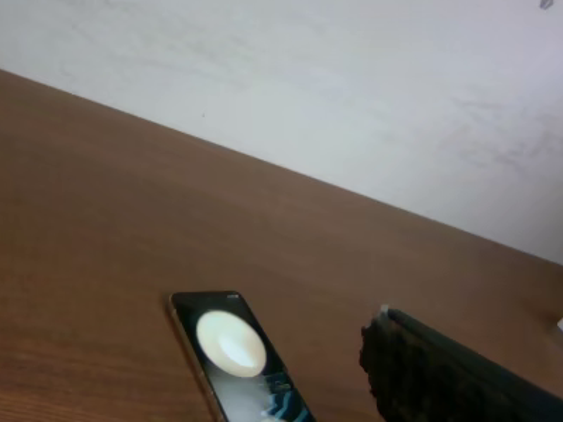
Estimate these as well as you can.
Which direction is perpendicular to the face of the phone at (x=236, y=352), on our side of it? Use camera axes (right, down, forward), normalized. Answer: (0.48, -0.76, -0.44)
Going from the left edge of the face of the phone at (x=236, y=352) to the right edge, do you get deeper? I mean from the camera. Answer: Yep
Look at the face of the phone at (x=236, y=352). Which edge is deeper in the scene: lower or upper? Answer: The upper edge
